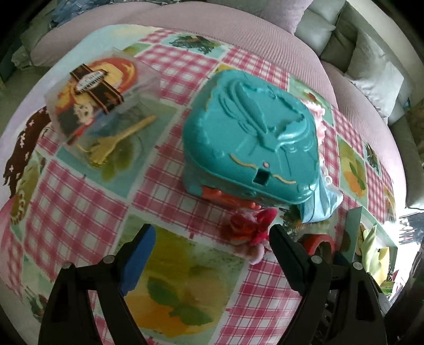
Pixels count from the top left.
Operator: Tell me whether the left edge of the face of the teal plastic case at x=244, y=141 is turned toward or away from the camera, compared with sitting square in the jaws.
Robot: toward
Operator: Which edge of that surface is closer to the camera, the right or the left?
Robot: left
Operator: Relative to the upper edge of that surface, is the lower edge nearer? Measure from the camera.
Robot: yes
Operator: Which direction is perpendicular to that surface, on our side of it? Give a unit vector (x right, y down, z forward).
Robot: [0.18, -0.28, -0.94]
